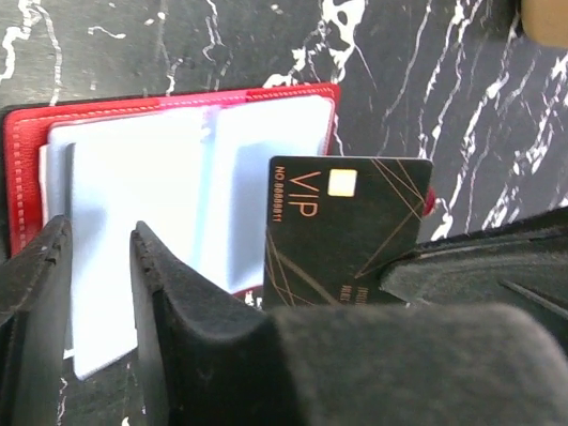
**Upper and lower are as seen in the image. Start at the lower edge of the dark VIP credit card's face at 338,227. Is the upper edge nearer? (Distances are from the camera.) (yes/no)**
yes

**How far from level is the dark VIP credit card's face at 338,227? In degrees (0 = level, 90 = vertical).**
46 deg

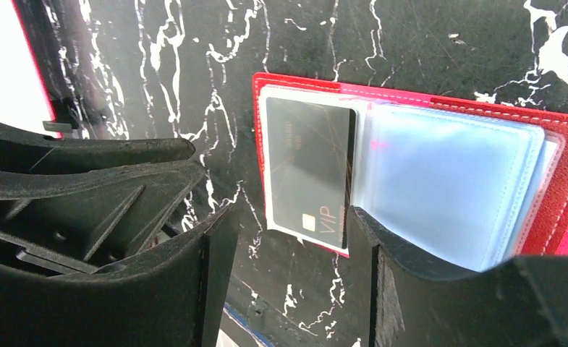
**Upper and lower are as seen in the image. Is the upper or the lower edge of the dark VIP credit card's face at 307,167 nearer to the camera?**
upper

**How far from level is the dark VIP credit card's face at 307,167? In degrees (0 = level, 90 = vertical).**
2 deg

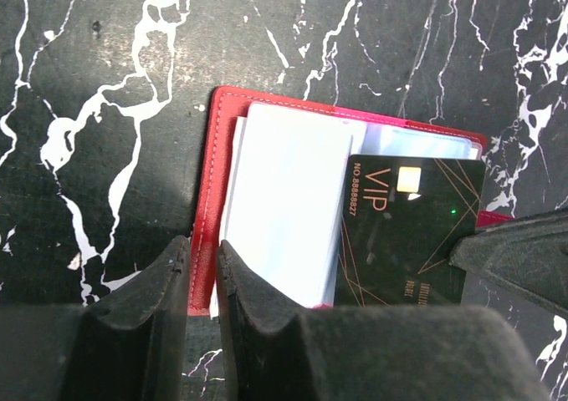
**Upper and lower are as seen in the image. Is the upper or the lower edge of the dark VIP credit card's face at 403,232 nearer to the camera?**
upper

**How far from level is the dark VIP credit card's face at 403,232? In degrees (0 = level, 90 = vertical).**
44 deg

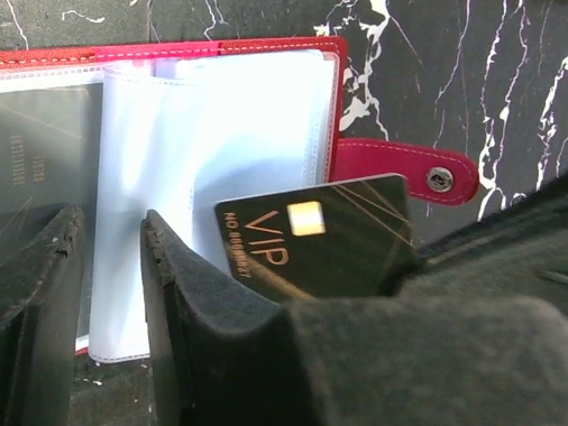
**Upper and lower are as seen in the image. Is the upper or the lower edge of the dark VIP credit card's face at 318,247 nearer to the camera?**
upper

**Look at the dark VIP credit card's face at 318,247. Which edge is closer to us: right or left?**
left

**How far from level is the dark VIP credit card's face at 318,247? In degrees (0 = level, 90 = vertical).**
36 deg

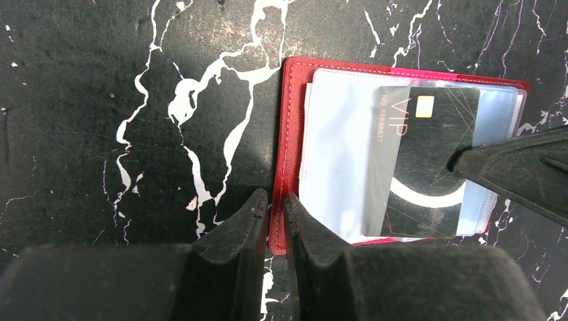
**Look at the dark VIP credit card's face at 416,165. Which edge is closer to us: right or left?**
left

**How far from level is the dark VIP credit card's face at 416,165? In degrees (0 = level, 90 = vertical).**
14 deg

